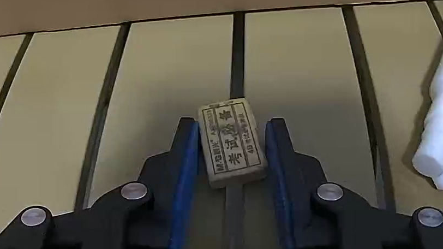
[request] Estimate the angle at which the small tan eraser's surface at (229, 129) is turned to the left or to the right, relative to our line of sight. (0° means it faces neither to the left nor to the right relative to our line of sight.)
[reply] 3 deg to the left
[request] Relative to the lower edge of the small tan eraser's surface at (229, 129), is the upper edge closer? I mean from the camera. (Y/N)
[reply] N
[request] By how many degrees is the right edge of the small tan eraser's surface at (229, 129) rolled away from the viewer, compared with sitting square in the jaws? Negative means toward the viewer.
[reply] -3
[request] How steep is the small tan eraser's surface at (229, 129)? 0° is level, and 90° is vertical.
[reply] 3 deg
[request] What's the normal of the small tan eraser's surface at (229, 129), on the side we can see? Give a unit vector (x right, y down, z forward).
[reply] (-0.07, -0.39, -0.92)
